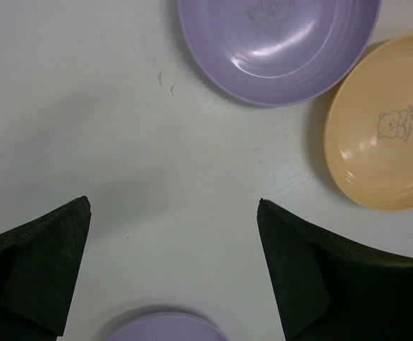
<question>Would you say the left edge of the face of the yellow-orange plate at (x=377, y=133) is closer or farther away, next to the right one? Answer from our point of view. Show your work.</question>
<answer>Normal (right, down, forward): [0.16, 0.25, -0.95]
Result: closer</answer>
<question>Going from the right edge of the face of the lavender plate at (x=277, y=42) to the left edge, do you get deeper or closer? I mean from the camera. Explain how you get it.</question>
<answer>Normal (right, down, forward): [0.15, 0.25, -0.96]
Result: closer</answer>
